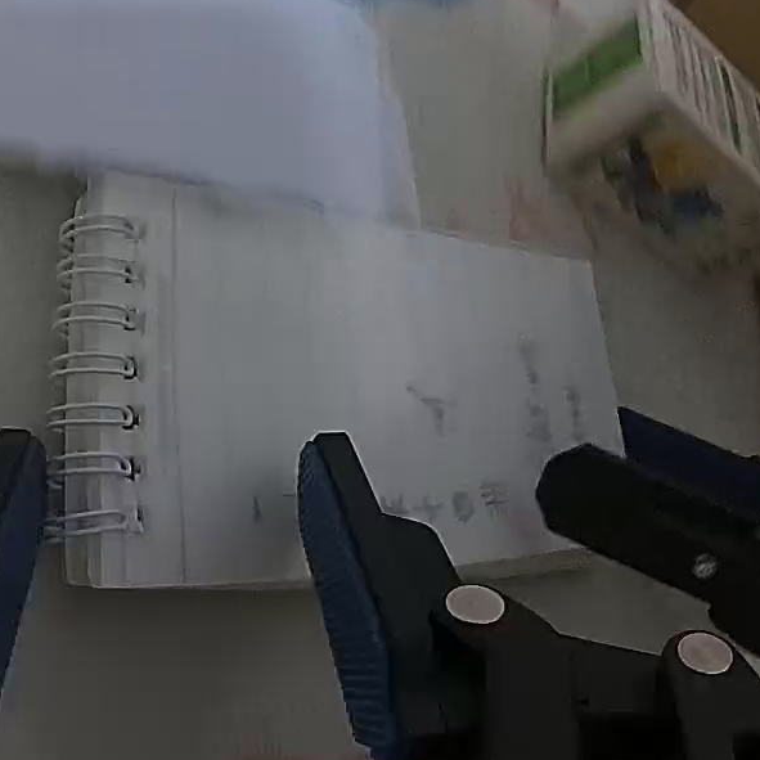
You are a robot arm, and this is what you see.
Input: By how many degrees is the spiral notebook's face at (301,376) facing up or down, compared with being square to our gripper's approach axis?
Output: up by 39°
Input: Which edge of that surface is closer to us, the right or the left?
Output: the left edge
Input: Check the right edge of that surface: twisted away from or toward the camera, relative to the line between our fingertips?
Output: away from the camera
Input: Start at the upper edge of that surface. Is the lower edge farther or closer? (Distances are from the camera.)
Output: closer
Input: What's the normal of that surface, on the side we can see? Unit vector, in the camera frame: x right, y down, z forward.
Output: (0.57, -0.23, -0.79)
